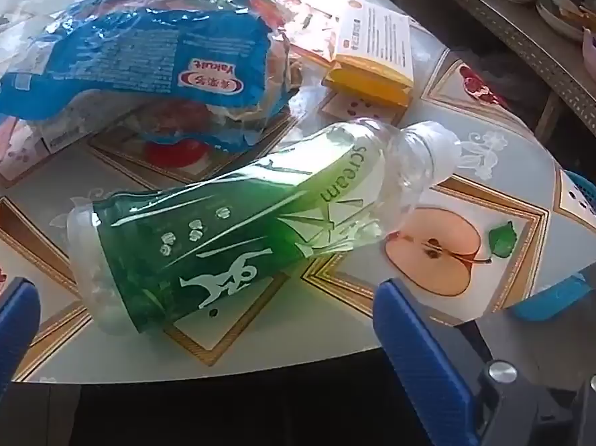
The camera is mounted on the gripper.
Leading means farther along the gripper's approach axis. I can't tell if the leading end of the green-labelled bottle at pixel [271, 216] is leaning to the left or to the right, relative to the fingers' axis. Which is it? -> right
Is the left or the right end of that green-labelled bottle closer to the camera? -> left
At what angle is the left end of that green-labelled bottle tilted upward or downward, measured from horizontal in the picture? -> 23° down
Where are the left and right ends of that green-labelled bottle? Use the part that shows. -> [79, 289] and [457, 133]
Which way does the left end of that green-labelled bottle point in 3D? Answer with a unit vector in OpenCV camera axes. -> (-0.86, 0.37, -0.35)
